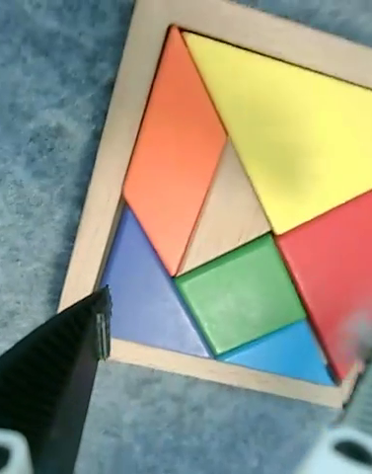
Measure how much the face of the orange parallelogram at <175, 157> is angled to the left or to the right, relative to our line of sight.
right by 8°
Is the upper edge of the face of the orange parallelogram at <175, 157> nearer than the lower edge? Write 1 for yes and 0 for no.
1
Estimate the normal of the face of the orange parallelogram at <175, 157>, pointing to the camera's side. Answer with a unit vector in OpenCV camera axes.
[0.15, 0.36, -0.92]
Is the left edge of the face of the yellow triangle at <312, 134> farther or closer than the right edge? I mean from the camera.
closer
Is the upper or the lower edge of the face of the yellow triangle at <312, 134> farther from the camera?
lower
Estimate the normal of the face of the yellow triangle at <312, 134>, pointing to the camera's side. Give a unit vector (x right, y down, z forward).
[0.16, 0.34, -0.92]
